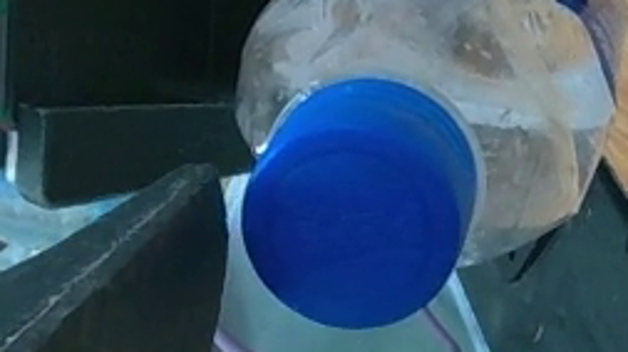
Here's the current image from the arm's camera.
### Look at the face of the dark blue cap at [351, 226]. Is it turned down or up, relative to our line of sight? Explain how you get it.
Normal (right, down, forward): [-0.21, 0.31, -0.93]
Result: Down.

